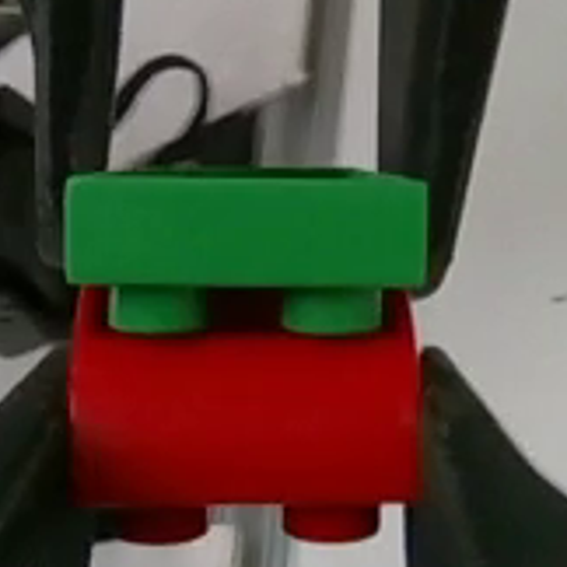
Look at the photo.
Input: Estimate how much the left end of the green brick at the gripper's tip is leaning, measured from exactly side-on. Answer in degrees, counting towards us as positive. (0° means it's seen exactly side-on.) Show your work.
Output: Ends: left (x=67, y=230); right (x=425, y=234)
Axis, right to left (right, down, forward): x=-1.00, y=-0.01, z=0.00
Result: -2
